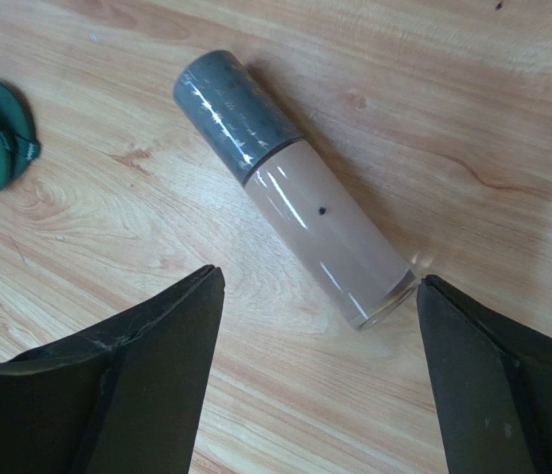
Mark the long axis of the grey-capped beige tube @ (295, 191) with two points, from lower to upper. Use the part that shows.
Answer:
(393, 309) and (188, 64)
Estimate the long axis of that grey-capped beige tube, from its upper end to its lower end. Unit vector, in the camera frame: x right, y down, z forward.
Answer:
[0.63, 0.77, -0.12]
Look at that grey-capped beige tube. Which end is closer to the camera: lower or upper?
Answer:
the lower end
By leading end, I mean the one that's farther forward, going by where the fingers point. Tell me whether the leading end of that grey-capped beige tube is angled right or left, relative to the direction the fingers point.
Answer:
left
